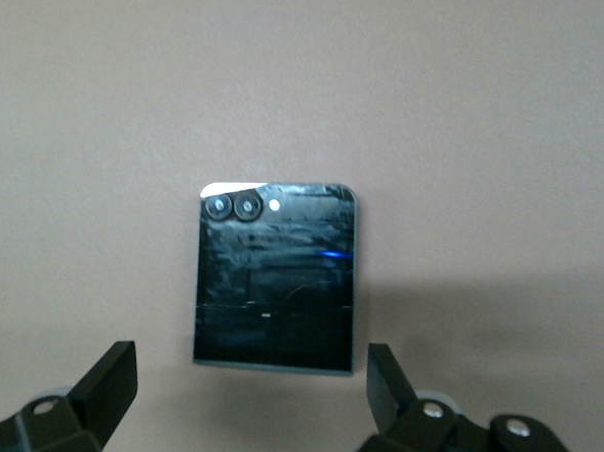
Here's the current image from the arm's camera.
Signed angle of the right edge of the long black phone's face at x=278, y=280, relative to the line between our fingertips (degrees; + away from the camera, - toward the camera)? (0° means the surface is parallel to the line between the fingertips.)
-9

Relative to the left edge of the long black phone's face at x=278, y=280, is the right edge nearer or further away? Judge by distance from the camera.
nearer

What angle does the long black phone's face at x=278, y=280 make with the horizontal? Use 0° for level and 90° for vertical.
1°

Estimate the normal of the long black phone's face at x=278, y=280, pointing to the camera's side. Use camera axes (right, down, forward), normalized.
[-0.10, -0.02, -0.99]

